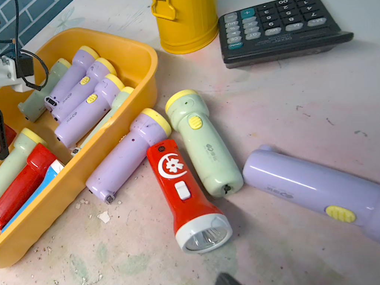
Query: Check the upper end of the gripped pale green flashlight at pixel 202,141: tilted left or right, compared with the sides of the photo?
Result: Left.
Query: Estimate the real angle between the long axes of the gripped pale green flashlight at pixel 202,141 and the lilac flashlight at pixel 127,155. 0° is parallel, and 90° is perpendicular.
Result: 58°.
